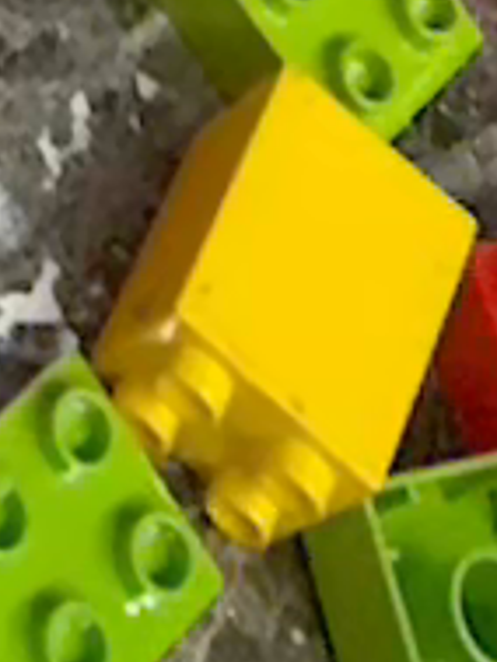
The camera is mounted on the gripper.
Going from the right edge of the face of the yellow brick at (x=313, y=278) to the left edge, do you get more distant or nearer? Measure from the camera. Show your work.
Normal (right, down, forward): x=0.45, y=-0.25, z=-0.86
Result: nearer
